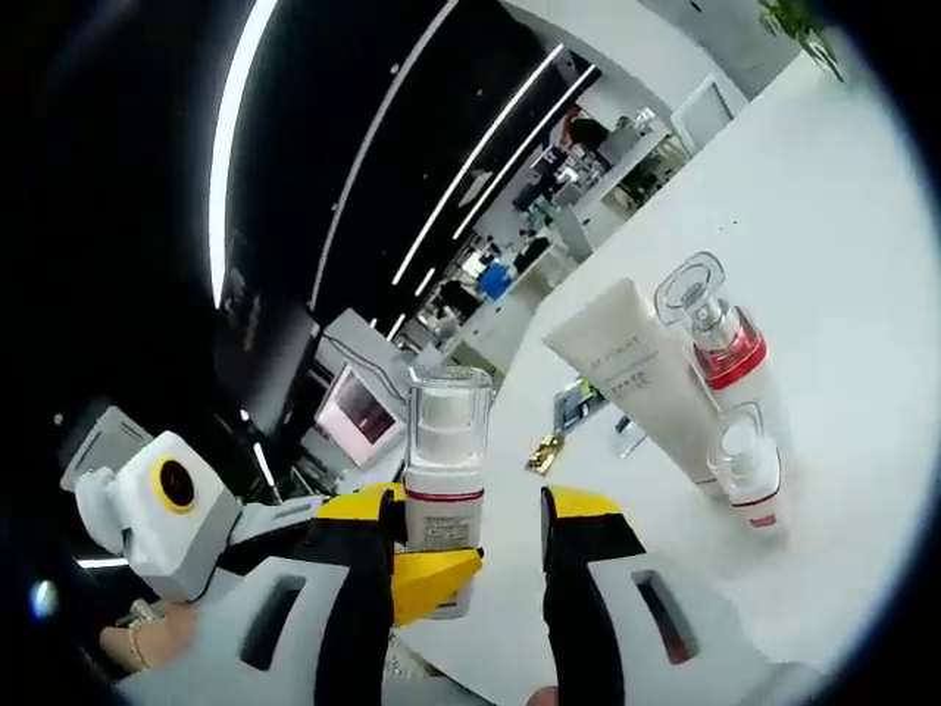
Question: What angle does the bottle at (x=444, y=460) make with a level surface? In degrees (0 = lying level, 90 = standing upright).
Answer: 35°

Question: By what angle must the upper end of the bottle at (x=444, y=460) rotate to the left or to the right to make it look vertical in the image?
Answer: turn it 3° left

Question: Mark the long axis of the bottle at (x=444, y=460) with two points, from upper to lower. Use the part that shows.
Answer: (x=450, y=366) and (x=439, y=553)

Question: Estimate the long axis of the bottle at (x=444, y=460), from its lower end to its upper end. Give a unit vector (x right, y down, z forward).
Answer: [0.08, -1.00, -0.06]

